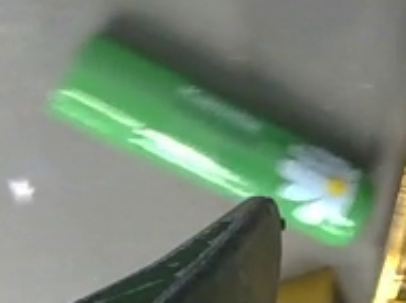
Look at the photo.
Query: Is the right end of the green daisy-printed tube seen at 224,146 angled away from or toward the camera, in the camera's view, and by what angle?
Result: 1° away from the camera
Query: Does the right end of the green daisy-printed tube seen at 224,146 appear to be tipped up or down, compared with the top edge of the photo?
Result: down
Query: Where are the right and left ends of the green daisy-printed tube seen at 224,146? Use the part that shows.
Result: 370,214 and 66,72
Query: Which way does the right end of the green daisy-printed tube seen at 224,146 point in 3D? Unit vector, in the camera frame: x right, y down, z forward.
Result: (0.90, 0.44, -0.01)
